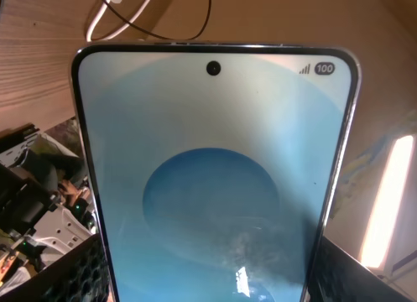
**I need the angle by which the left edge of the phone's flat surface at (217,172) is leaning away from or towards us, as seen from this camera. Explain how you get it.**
Normal (right, down, forward): [-0.04, 0.36, -0.93]
Result: away by 1 deg

